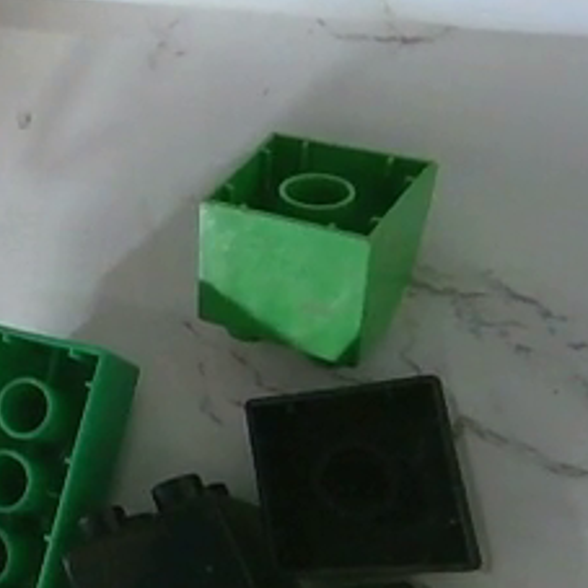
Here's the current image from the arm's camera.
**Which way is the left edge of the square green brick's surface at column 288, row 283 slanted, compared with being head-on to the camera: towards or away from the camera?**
away

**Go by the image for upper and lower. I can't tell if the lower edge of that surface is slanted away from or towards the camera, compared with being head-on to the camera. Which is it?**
away

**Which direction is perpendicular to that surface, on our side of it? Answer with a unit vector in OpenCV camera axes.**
[-0.39, 0.52, -0.76]

